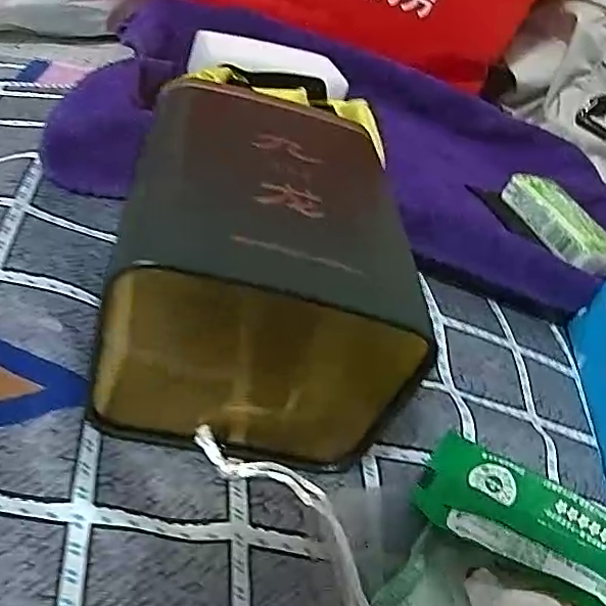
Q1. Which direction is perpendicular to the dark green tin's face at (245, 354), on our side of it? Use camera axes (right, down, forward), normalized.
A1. x=0.05, y=0.65, z=-0.76

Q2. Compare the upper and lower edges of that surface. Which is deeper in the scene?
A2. Lower.

